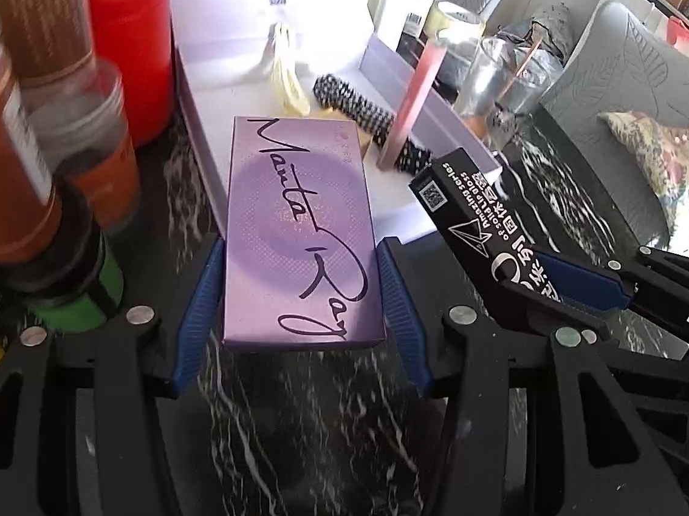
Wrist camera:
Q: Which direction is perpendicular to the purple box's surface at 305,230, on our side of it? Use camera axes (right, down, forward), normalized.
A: (0.25, -0.33, -0.91)
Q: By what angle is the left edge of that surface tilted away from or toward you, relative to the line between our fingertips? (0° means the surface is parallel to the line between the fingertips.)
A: Toward me by 7 degrees
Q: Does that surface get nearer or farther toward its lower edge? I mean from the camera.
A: Nearer
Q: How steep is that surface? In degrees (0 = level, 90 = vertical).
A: 8 degrees
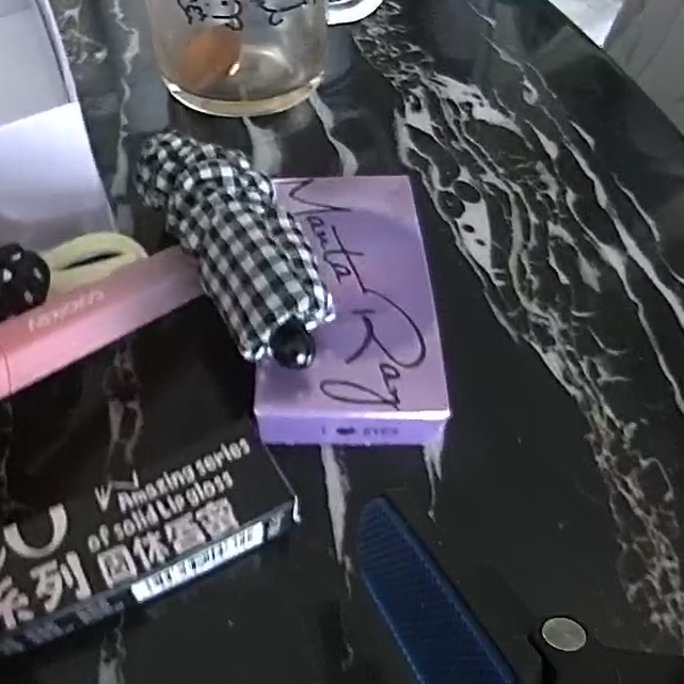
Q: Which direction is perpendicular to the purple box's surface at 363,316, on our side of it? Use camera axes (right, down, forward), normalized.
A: (0.07, -0.59, -0.81)
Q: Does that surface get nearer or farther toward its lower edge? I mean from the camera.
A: Nearer
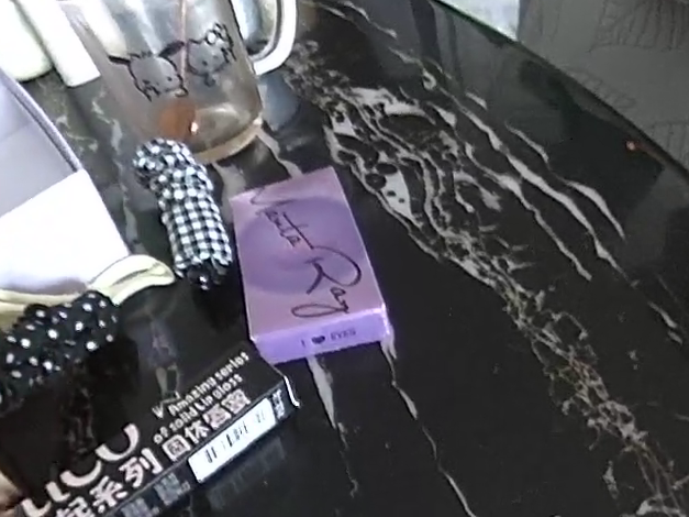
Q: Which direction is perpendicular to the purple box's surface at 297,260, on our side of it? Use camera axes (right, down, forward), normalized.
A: (-0.16, -0.73, -0.66)
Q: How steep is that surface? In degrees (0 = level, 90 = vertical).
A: 1 degree
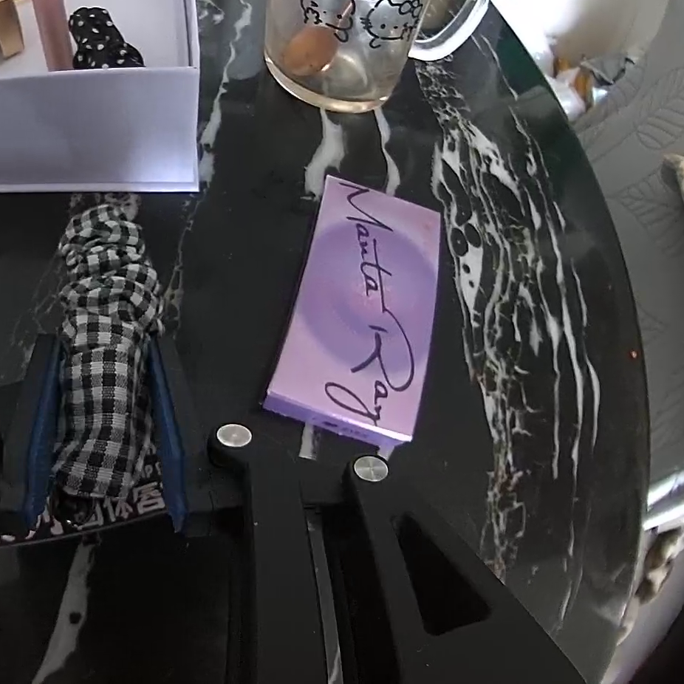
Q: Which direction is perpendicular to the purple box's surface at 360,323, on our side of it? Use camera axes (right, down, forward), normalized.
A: (0.33, -0.34, -0.88)
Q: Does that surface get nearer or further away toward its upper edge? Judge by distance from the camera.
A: Further away
